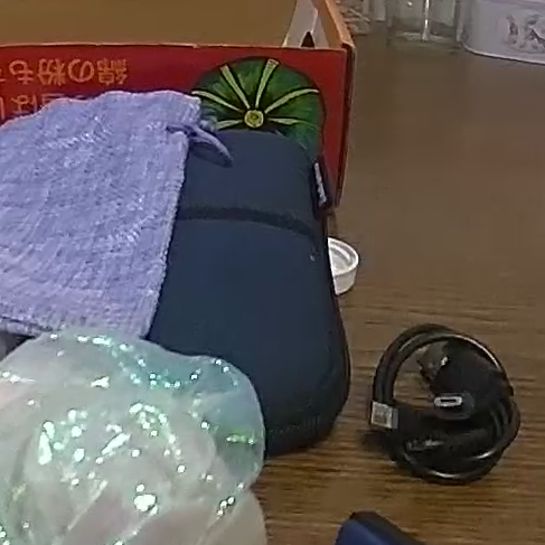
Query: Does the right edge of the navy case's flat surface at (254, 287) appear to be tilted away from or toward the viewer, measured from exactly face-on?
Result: away from the viewer
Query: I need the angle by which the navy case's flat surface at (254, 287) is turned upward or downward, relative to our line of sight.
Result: upward by 49°
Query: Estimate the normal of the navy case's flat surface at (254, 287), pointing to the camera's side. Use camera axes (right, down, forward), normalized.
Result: (0.27, -0.74, -0.62)
